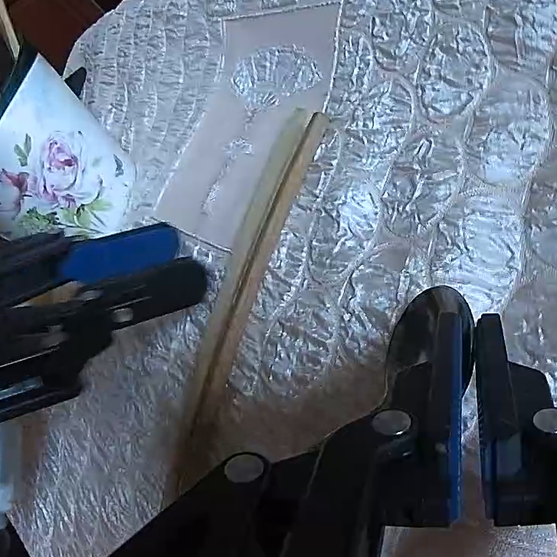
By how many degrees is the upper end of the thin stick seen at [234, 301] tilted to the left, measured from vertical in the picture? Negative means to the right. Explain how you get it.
Ends: upper [316, 110]; lower [175, 498]
Result: -20
